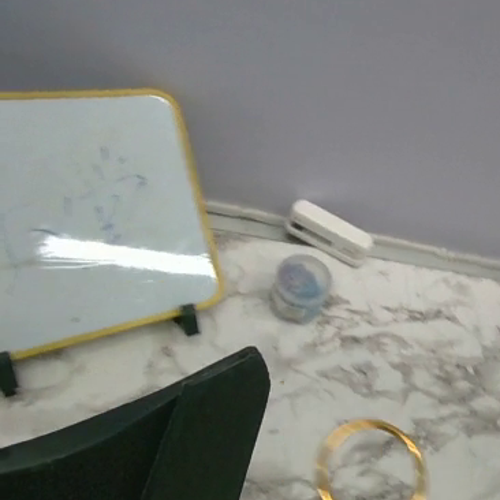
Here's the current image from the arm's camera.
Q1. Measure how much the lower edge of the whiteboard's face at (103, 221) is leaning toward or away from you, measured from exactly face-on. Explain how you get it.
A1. Normal (right, down, forward): x=0.34, y=-0.04, z=-0.94
Result: 5 deg toward me

